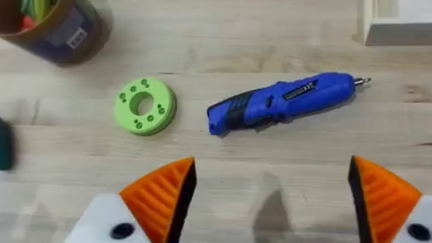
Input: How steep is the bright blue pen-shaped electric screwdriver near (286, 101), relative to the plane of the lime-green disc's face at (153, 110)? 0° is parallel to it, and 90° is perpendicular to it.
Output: 2°
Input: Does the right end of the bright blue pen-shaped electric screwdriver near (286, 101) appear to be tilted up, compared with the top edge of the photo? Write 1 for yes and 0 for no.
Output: 1
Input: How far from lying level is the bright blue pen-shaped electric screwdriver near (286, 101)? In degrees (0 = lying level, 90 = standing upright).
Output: 2°
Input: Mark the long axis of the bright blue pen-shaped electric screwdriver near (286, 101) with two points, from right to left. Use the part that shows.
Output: (370, 79) and (207, 122)
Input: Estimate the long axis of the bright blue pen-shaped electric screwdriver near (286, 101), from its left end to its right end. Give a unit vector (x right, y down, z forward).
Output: [0.94, -0.25, -0.23]
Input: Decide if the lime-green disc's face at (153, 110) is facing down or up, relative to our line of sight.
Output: up
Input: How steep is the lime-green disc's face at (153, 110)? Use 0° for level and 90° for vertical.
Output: 1°
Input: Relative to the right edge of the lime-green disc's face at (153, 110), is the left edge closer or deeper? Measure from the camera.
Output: deeper
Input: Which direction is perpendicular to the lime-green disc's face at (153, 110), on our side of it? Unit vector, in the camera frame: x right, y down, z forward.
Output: [-0.27, -0.33, -0.90]
